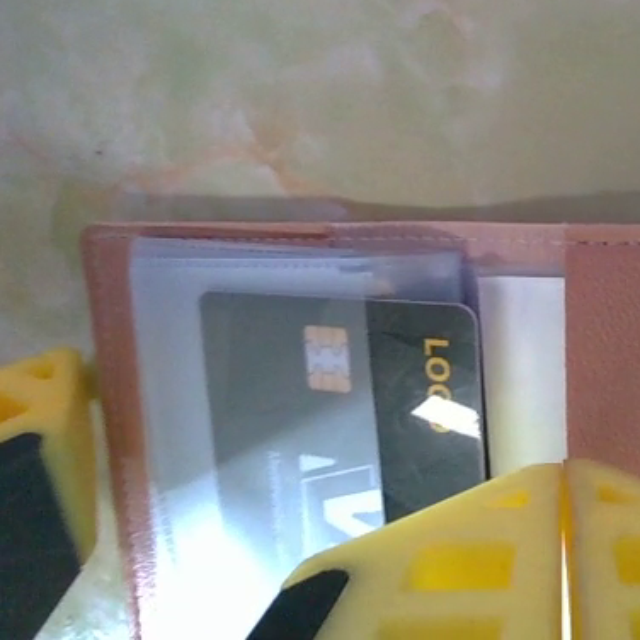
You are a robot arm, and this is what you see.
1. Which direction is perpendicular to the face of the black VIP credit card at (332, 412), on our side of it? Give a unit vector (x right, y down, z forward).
x=-0.60, y=0.23, z=-0.77
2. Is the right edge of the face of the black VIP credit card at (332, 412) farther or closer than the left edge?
closer
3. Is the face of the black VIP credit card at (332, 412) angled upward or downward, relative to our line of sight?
down
